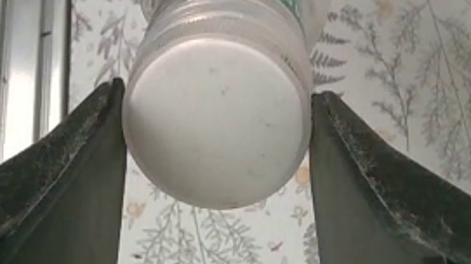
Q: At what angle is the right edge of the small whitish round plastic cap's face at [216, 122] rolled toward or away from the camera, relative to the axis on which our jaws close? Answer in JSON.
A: {"direction": "toward", "degrees": 2}
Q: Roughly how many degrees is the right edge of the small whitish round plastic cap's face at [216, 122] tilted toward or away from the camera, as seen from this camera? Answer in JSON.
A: {"direction": "toward", "degrees": 3}
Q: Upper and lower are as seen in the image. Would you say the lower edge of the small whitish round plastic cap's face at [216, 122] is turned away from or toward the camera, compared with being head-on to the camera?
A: Away.
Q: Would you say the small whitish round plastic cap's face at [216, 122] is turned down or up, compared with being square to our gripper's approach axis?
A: Up.
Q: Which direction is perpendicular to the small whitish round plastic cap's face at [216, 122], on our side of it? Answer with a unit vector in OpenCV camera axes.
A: x=-0.03, y=0.35, z=-0.93
